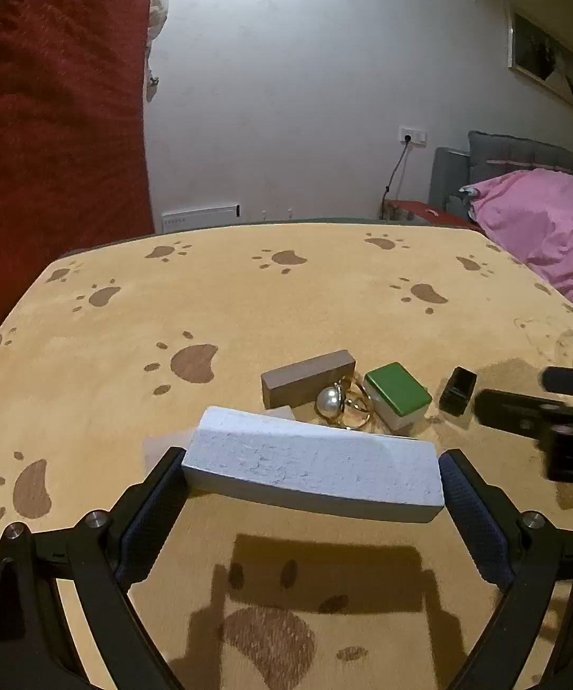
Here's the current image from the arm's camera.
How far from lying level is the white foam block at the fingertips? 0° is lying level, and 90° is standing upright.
1°.
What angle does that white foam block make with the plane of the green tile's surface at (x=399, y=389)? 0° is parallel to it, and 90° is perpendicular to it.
0°.
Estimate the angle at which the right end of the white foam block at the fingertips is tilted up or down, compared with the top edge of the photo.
Down by 8°.
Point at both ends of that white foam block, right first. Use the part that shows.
(x=446, y=482) and (x=186, y=444)
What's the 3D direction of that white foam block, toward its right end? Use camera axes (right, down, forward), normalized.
[0.98, 0.14, -0.13]
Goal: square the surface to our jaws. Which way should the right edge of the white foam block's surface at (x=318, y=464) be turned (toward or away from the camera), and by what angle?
Turn it toward the camera by 4°.
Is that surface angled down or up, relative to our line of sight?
Up.
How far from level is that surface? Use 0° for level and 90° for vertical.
2°.
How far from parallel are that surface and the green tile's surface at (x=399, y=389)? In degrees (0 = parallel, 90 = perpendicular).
2°.
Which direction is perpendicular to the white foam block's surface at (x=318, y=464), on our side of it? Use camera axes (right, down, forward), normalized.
[0.03, -0.77, -0.64]
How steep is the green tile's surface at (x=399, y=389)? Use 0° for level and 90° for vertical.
2°.
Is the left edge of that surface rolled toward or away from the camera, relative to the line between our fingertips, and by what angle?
Toward the camera by 4°.
